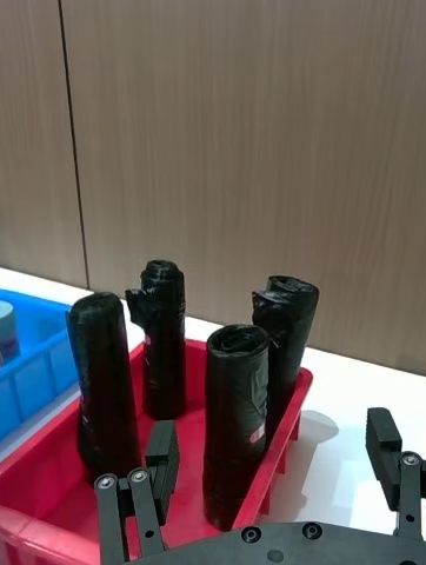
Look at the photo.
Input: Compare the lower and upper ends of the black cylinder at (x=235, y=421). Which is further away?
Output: the lower end
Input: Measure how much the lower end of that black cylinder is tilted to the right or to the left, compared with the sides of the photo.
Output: to the left by 6 deg
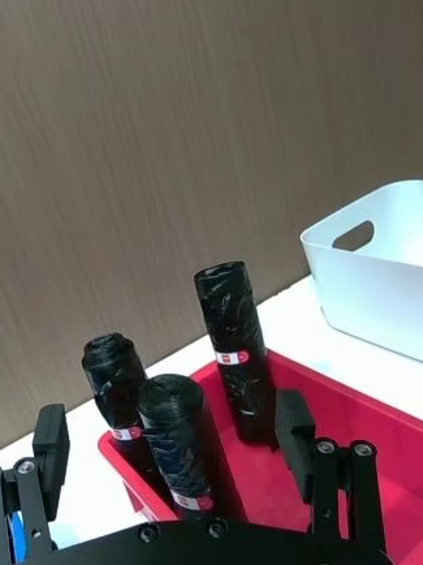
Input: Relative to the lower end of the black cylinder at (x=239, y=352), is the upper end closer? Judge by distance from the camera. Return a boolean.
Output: true
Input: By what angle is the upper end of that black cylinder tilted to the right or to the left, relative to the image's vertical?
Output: to the left by 12 deg
